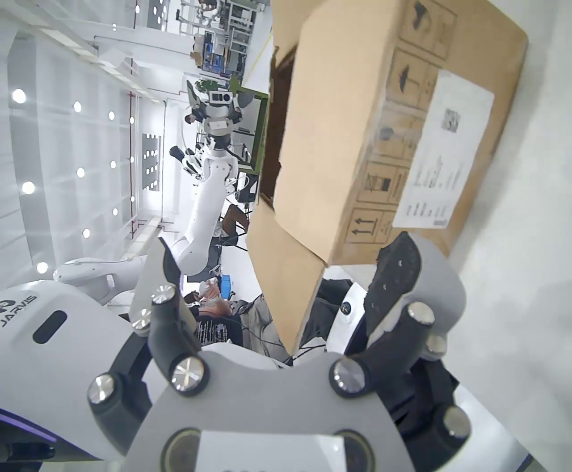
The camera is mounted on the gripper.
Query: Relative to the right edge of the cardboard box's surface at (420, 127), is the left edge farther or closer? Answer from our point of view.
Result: Closer.
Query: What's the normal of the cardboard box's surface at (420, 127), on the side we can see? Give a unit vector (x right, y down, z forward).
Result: x=0.32, y=0.42, z=-0.85
